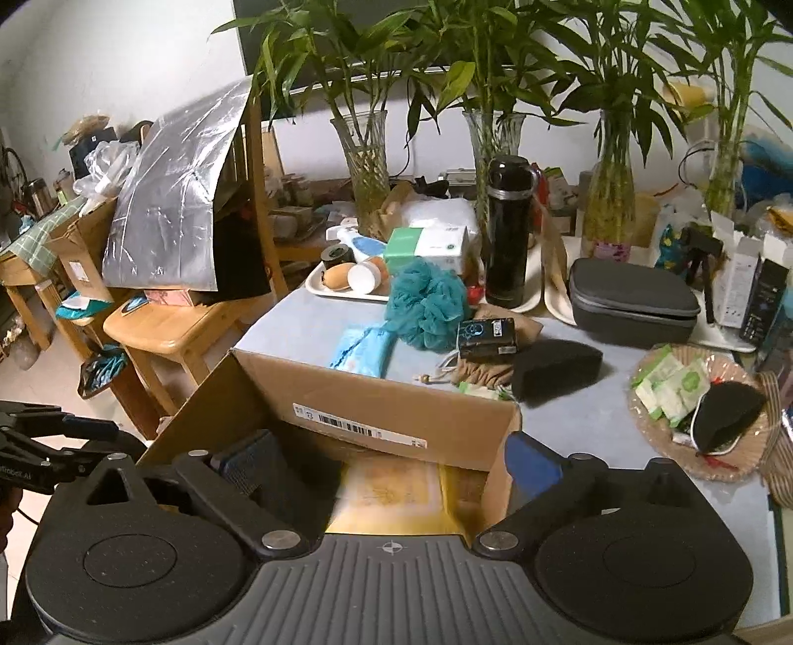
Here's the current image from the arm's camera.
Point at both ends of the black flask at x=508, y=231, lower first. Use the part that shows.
x=502, y=307 and x=510, y=155
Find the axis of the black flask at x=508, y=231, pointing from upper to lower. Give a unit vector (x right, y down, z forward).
(0.11, 0.77, 0.63)
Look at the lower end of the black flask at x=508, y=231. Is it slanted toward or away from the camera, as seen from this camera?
Away from the camera.
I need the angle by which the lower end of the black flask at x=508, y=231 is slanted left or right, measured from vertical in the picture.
Left by 3°.
